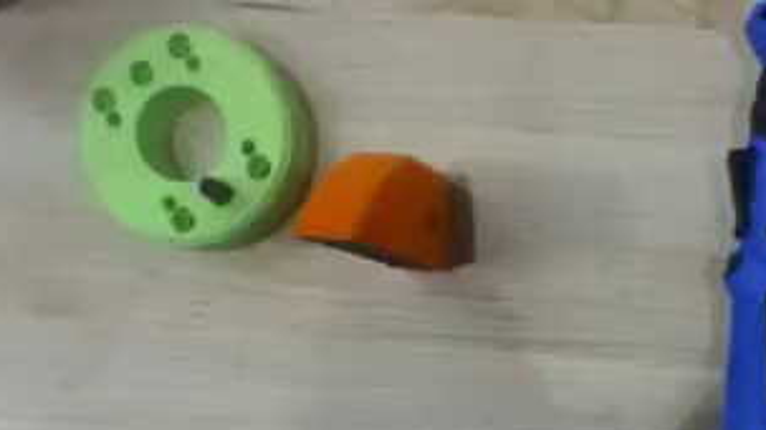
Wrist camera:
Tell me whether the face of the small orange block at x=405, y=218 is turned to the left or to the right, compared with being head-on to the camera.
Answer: right
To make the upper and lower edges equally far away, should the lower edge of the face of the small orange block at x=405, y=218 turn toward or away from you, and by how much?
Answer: turn it 3° toward me
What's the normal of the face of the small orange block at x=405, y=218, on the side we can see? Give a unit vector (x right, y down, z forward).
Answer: [0.92, 0.01, -0.40]
